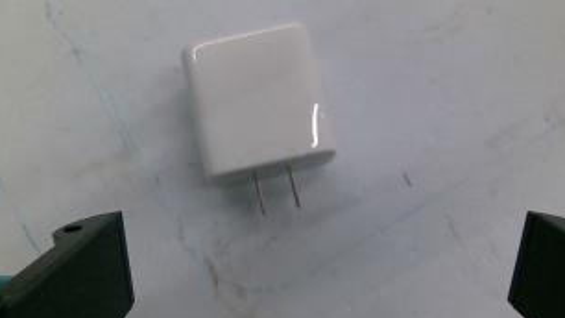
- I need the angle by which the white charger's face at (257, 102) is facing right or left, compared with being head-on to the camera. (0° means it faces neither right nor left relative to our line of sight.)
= 3 deg left
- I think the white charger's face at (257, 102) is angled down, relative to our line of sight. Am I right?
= no
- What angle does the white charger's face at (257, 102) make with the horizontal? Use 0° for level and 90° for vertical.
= 2 deg
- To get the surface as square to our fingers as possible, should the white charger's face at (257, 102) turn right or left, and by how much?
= turn it 1 deg left
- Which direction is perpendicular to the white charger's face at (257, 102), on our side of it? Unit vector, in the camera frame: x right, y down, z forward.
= (0.01, -0.23, -0.97)
